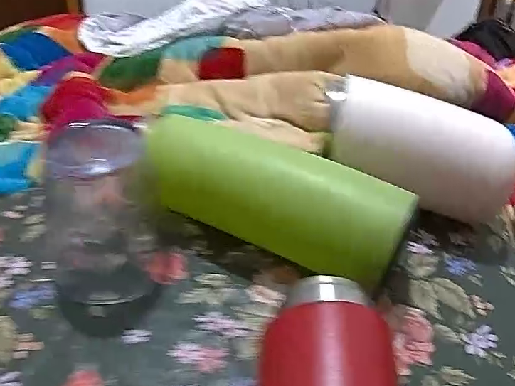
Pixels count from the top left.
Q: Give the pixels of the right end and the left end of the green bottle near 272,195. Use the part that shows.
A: 401,252 and 139,148
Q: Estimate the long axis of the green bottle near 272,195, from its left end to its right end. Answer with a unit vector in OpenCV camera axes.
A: [0.86, 0.34, -0.38]
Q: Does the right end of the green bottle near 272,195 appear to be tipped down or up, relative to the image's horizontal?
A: down
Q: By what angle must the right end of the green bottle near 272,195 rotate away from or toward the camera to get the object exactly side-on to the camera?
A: turn it away from the camera by 23 degrees
